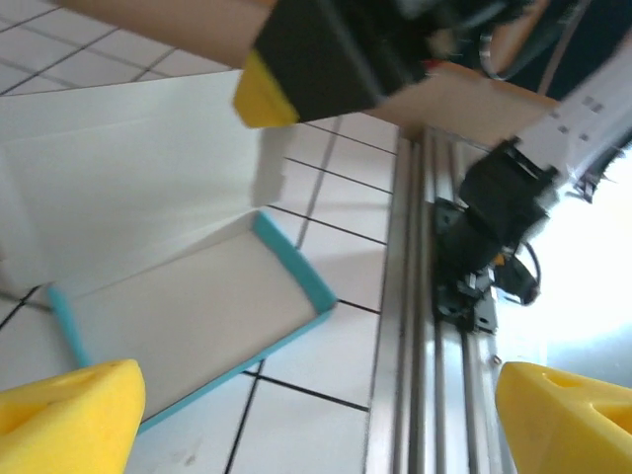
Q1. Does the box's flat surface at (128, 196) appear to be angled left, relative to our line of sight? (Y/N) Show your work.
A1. Normal (right, down, forward): (0.63, 0.66, -0.42)
Result: N

